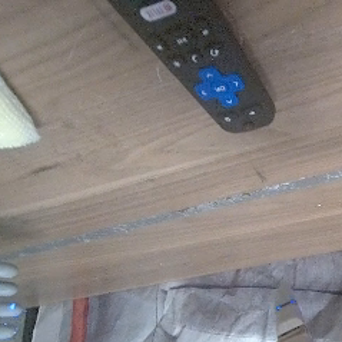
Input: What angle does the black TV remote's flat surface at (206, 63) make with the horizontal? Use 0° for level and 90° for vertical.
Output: 0 degrees
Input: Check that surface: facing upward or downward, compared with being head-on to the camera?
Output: Down
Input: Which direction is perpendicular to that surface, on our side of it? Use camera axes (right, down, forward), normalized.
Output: [-0.06, 0.88, -0.48]
